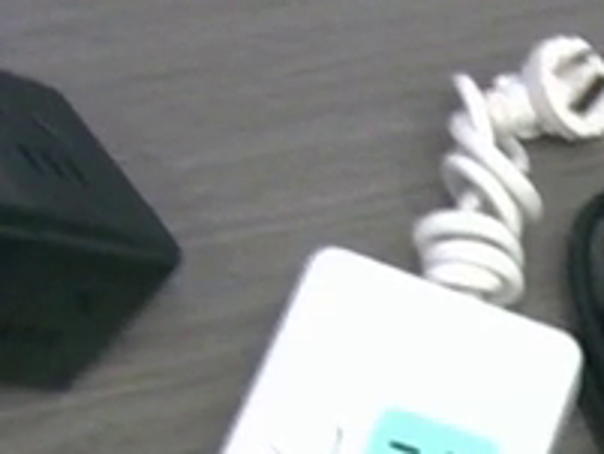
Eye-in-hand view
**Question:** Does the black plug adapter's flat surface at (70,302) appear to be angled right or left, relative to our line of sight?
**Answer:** right

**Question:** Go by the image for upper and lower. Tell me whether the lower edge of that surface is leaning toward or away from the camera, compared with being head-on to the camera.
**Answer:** away

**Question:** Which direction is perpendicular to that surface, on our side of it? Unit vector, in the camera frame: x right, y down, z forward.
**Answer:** [0.46, 0.71, -0.53]

